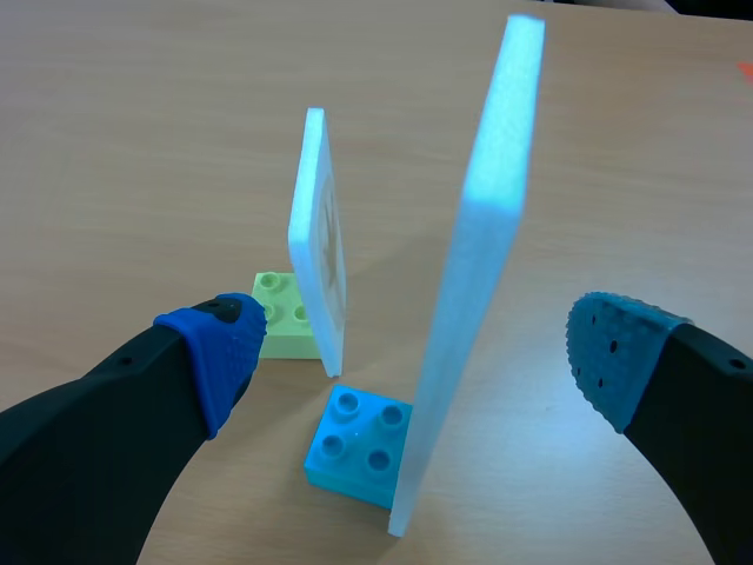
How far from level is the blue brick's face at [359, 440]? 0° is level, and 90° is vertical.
6 degrees
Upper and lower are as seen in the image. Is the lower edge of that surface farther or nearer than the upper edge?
nearer
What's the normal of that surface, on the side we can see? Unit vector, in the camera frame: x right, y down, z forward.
x=-0.05, y=-0.55, z=-0.83
